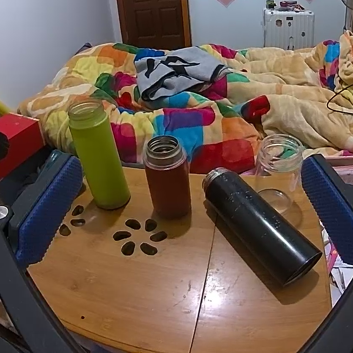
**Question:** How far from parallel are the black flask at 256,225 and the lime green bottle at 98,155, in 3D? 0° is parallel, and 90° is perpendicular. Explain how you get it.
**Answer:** Ends: lower 304,275; upper 209,173
Axis, upper to lower (right, down, forward): (0.39, 0.59, -0.71)
Other ends: upper 83,101; lower 116,208
Other axis, lower to upper: (-0.12, -0.76, -0.63)
Result: 88 degrees

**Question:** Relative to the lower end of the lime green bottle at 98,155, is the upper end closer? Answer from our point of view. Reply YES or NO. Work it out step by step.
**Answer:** Ends: upper 83,101; lower 116,208
Axis, lower to upper (right, down, forward): (-0.12, -0.76, -0.63)
Result: YES

